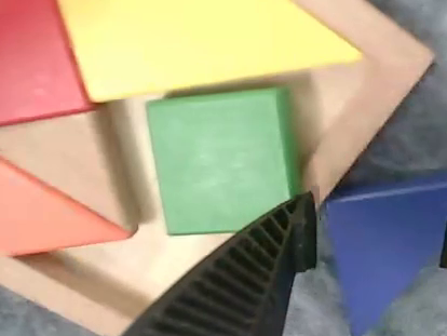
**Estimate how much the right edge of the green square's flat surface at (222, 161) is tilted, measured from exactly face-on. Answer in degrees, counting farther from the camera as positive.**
-13

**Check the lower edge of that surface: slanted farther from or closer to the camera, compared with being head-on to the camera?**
Farther.

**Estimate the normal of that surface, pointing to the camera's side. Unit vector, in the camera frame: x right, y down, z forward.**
[-0.22, 0.37, -0.91]

